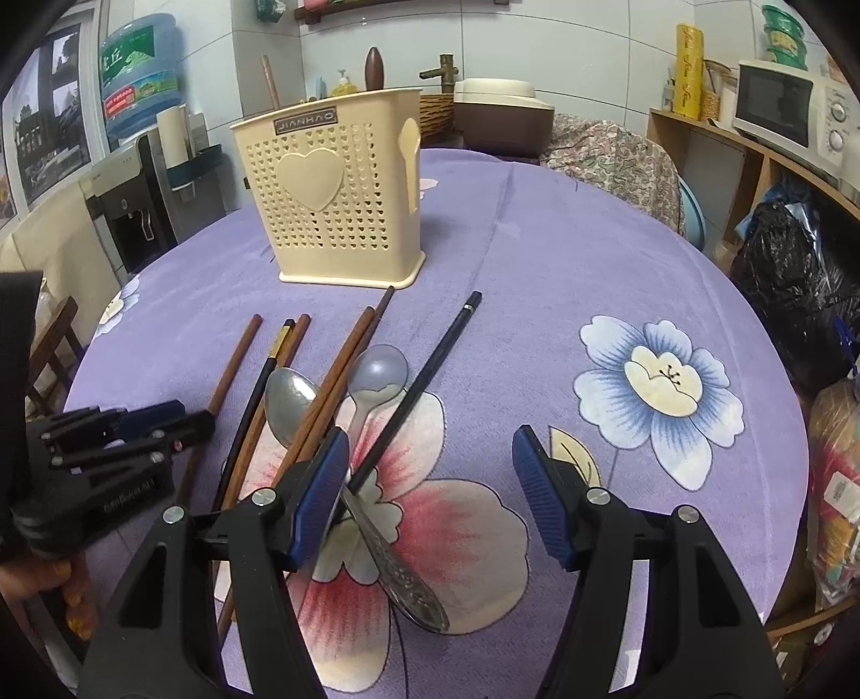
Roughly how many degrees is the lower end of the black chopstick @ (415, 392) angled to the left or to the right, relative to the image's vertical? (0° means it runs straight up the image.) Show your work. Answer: Ends: lower (350, 491); upper (479, 292)
Result: To the left by 33 degrees
